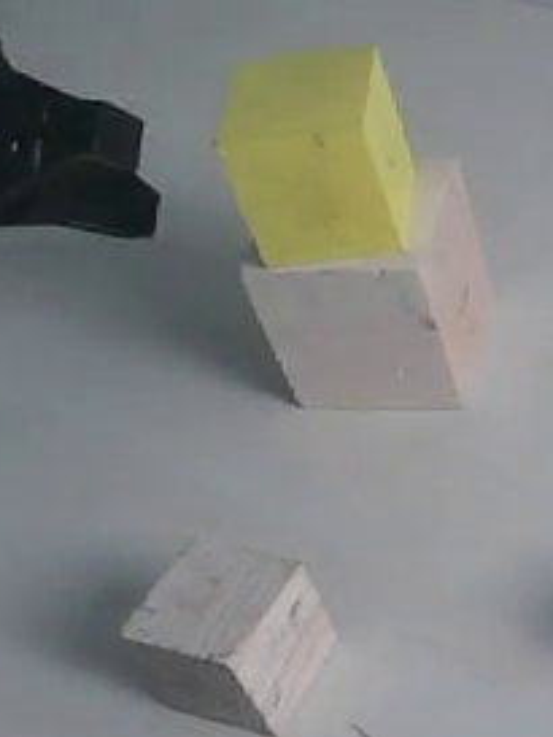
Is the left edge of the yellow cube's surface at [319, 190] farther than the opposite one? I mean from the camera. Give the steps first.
Normal (right, down, forward): (-0.20, 0.68, -0.70)
Result: yep

